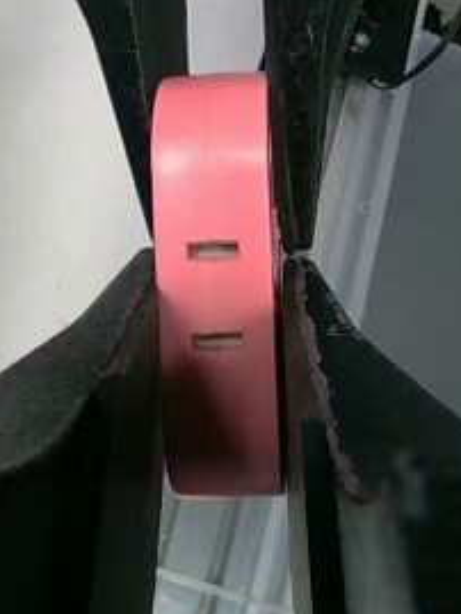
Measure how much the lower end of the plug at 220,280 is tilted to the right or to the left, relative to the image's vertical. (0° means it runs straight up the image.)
To the right by 2 degrees.
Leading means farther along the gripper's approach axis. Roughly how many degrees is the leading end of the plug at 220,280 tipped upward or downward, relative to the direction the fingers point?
Upward by 36 degrees.
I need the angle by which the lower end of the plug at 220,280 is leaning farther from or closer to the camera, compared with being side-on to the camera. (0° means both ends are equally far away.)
Farther from the camera by 3 degrees.
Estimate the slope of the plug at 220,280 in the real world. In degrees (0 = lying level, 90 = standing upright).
18 degrees.
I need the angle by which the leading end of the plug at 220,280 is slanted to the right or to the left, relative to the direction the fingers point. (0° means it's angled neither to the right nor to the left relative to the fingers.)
To the left by 3 degrees.
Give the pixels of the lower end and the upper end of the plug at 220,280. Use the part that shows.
227,498 and 214,73
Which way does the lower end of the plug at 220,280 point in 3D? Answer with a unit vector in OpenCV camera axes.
x=0.03, y=1.00, z=0.08
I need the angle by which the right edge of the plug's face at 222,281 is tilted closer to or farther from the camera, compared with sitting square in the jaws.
Farther from the camera by 1 degree.
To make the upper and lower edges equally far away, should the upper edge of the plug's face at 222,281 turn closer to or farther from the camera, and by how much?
Turn it farther from the camera by 3 degrees.
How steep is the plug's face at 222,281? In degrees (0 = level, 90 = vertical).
27 degrees.
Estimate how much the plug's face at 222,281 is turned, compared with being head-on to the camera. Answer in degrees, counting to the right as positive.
-2
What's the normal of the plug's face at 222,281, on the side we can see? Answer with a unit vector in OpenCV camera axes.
x=-0.03, y=0.08, z=-1.00
